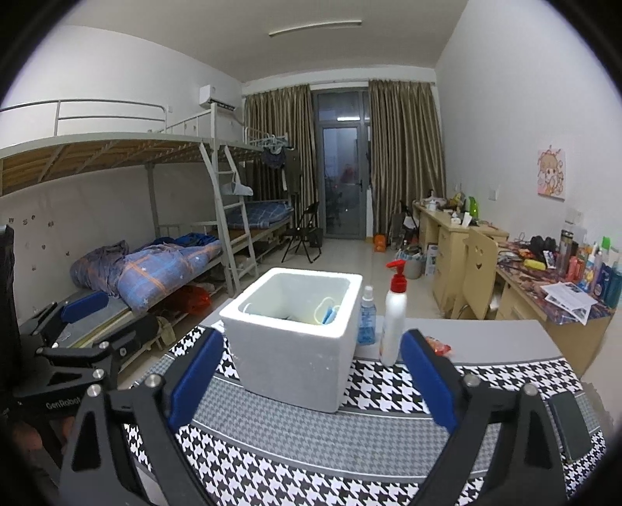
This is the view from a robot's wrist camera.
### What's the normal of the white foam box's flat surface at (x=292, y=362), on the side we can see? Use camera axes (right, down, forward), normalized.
(-0.32, 0.31, -0.90)

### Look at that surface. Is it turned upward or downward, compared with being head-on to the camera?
downward

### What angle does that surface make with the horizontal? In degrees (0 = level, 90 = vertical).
90 degrees

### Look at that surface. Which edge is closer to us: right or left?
the right edge

